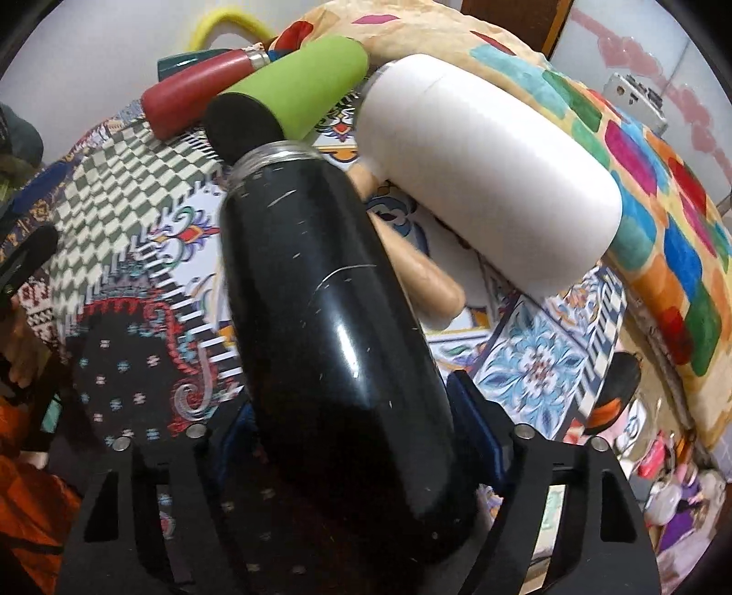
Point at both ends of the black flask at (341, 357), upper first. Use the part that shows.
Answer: (267, 142) and (429, 563)
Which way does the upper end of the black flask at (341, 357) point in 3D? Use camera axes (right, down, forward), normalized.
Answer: (-0.37, -0.90, 0.22)
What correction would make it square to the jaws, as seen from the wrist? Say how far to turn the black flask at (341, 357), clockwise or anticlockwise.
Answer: turn it clockwise by 24°
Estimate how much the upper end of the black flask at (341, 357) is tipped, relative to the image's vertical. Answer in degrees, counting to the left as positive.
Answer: 21
